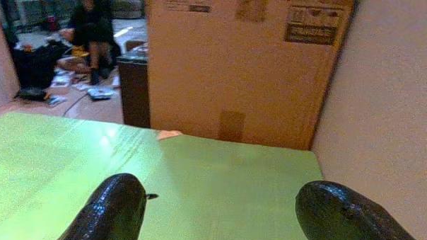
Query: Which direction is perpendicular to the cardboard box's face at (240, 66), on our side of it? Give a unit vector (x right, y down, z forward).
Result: [-0.15, 0.39, -0.91]
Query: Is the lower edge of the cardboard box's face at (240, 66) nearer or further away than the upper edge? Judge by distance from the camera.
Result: Further away
